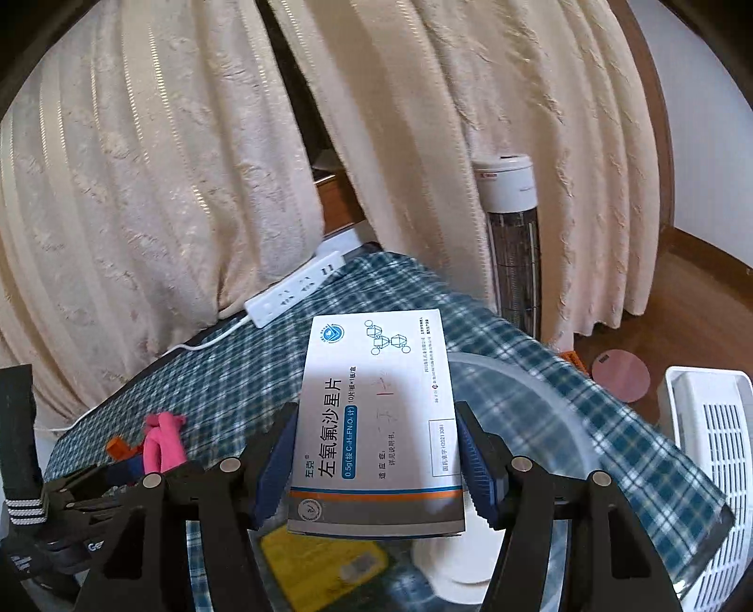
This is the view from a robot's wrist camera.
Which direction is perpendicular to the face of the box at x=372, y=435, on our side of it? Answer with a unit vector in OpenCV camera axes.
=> (-0.09, -0.69, -0.72)
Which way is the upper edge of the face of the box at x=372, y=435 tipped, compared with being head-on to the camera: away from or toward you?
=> Away
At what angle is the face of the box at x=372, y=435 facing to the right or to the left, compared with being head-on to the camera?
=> Left by 6 degrees
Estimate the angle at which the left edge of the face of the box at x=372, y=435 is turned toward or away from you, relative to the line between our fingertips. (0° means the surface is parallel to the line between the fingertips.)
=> Away by 5 degrees
